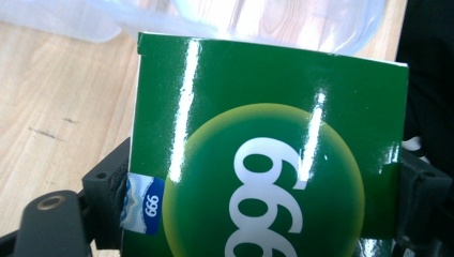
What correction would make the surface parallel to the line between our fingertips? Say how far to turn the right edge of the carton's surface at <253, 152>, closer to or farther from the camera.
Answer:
0 deg
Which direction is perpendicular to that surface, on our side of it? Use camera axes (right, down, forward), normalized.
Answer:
(0.00, 0.01, -1.00)
